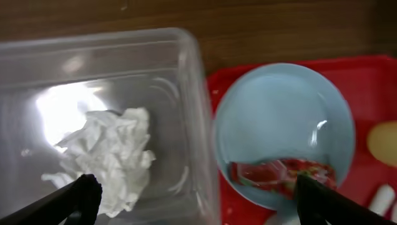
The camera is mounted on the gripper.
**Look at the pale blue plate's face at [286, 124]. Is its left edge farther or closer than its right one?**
closer

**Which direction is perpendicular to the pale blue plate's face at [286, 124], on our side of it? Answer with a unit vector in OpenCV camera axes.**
x=0.08, y=-0.03, z=-1.00

